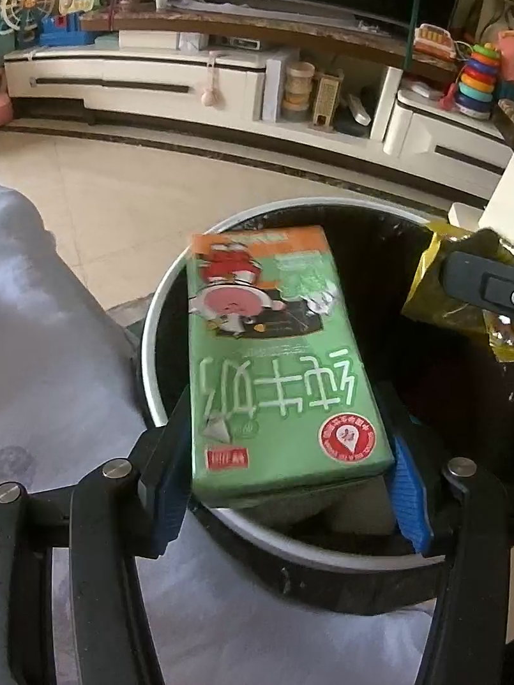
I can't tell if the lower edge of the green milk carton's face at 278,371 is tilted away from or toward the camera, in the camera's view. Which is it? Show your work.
Normal (right, down, forward): [0.01, -0.51, -0.86]
Result: Toward

